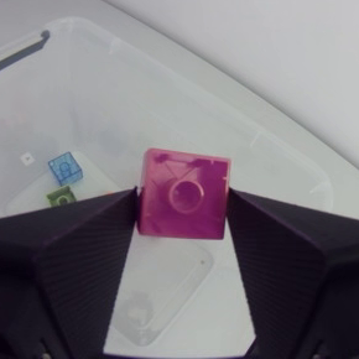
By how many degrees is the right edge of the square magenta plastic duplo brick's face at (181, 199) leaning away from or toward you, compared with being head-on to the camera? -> 4 deg away
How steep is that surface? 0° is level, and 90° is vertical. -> 31 deg
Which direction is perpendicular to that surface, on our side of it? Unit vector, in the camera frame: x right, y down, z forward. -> x=0.06, y=0.00, z=-1.00
